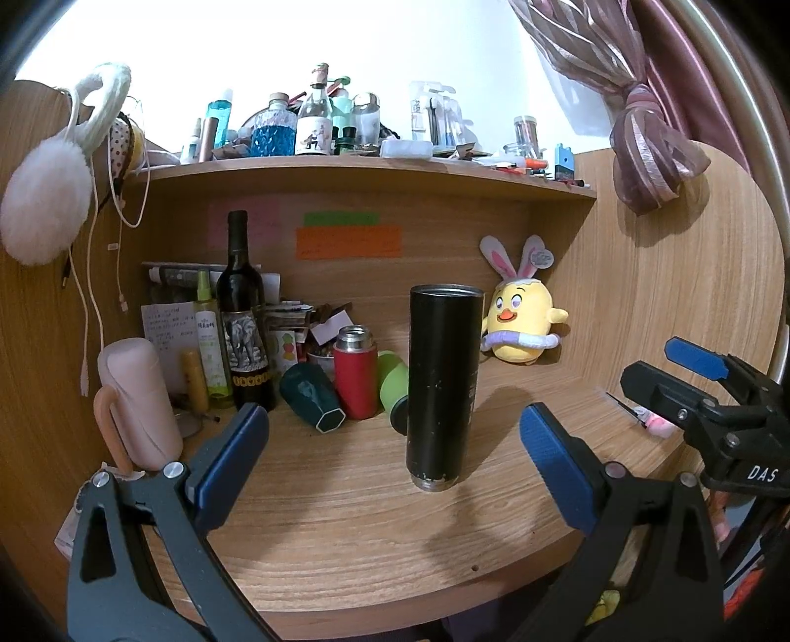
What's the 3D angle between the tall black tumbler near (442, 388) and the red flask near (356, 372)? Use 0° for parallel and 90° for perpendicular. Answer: 2°
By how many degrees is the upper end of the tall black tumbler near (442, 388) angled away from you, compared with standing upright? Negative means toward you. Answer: 1
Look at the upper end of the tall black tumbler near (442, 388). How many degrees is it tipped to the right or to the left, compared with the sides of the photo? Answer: 4° right
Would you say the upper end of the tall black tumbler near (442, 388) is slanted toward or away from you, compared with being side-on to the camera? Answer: toward
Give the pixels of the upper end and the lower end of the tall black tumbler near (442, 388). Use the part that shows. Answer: (448, 284) and (432, 491)
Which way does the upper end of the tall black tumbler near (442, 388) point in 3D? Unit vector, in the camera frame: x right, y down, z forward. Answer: (0.01, -0.97, -0.25)
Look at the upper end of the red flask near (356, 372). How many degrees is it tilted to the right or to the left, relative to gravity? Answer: 1° left
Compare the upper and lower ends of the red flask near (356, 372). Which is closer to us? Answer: upper
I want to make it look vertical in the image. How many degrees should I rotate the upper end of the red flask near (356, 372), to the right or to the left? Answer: turn it 3° right
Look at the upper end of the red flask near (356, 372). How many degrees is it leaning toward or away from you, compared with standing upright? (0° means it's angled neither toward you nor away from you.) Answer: 3° away
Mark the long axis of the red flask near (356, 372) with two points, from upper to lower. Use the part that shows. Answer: (354, 325) and (359, 418)
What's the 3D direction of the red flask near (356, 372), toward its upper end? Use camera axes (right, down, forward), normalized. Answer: (-0.01, -0.97, -0.22)
